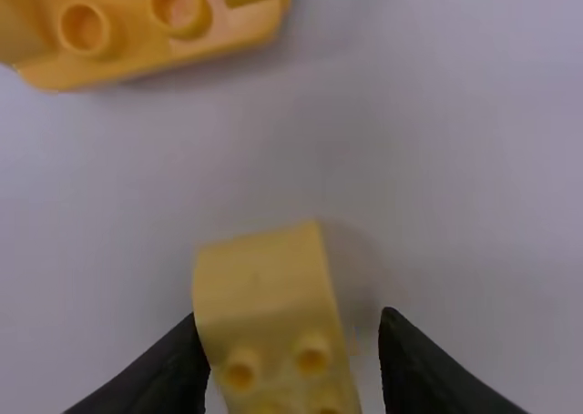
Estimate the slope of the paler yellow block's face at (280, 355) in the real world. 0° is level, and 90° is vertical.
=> 2°
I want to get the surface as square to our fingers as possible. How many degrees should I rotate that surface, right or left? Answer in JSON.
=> {"turn": "left", "degrees": 1}
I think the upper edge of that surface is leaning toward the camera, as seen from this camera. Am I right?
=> yes
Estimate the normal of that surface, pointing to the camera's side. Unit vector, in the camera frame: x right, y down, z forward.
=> (0.01, 0.30, -0.95)
